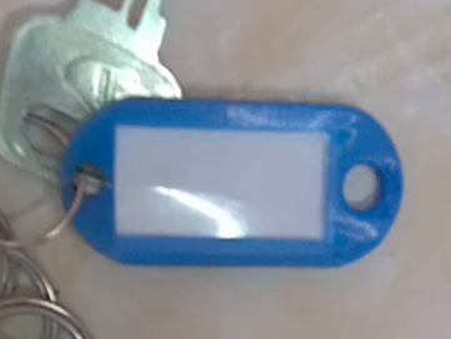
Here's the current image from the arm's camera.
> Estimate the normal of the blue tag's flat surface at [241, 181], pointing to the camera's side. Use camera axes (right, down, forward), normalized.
[0.09, -0.02, -1.00]
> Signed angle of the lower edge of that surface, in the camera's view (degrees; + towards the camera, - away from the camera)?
1
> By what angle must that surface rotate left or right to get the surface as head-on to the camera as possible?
Turn it 6 deg left.
